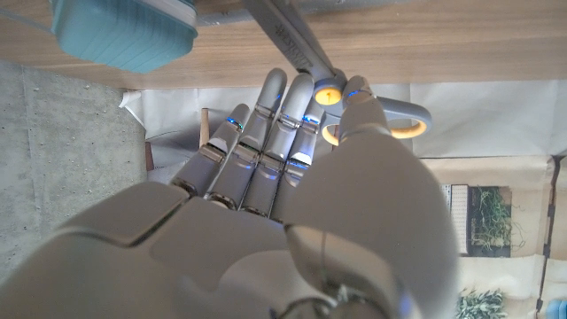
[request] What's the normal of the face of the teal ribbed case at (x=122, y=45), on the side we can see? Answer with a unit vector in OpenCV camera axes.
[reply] x=-0.04, y=1.00, z=0.07
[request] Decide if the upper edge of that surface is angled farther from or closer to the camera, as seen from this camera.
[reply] closer
